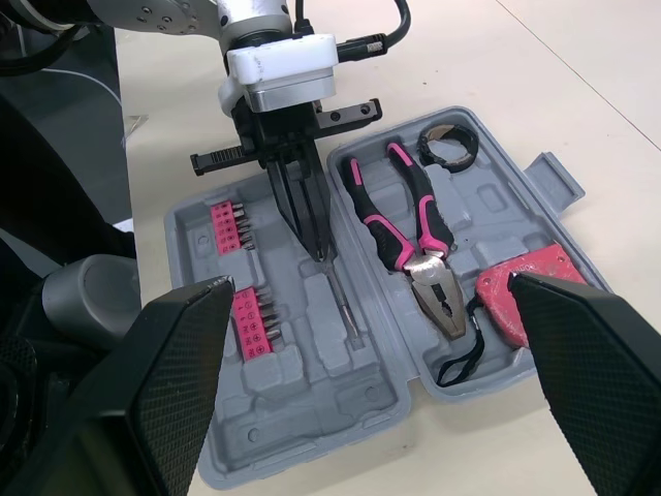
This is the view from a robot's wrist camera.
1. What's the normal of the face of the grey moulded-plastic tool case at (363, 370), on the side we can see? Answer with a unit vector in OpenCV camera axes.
(-0.17, -0.48, -0.86)
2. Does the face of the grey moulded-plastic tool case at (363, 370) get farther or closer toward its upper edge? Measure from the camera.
farther
